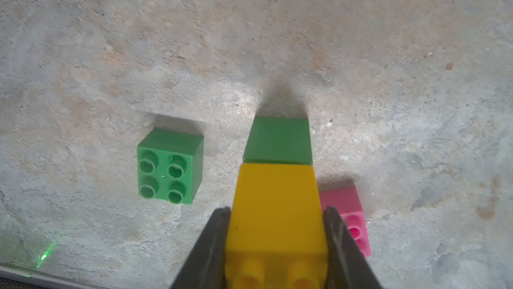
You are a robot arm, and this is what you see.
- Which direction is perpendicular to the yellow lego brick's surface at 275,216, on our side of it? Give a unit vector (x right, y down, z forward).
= (0.00, -0.81, -0.59)
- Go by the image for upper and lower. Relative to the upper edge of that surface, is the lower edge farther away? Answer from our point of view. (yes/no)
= No.
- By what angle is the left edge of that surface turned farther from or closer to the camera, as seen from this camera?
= Closer by 2°.
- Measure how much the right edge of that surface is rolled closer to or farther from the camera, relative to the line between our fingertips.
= Farther by 1°.
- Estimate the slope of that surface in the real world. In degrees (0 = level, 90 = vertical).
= 87°.
